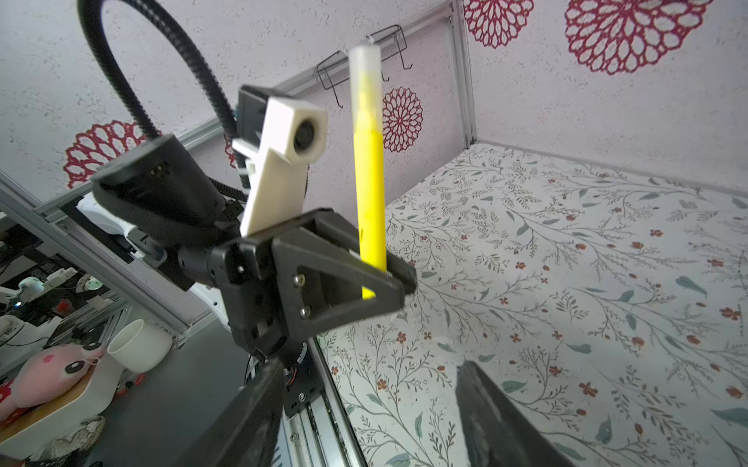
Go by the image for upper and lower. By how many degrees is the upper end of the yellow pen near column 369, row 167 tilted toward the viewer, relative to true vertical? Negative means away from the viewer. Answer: -19
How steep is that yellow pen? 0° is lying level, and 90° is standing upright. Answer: 63 deg
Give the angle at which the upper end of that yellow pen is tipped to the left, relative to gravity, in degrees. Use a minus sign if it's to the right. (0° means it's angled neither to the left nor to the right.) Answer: -20
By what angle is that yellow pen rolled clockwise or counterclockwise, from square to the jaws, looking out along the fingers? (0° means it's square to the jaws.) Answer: 2 deg CCW
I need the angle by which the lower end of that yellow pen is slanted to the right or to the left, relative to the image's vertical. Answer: 2 deg right
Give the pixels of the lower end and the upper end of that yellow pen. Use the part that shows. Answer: column 373, row 270 and column 364, row 44
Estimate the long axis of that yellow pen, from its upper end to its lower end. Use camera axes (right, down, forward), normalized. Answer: x=0.04, y=0.95, z=0.31
